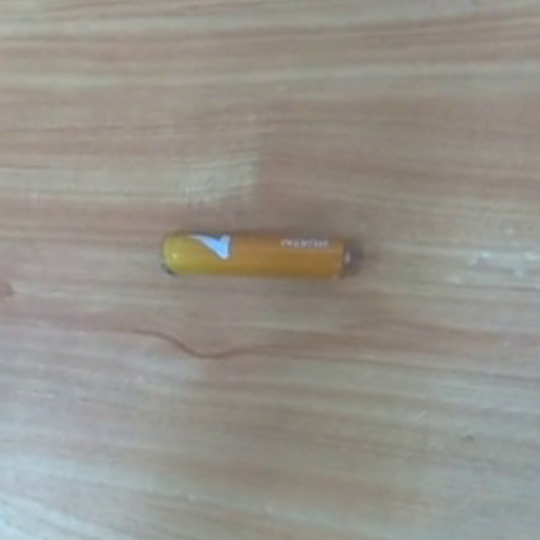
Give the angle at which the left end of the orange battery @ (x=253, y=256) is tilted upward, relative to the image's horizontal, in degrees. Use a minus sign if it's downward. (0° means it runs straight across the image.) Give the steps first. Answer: Ends: left (x=161, y=252); right (x=351, y=260)
Result: 2
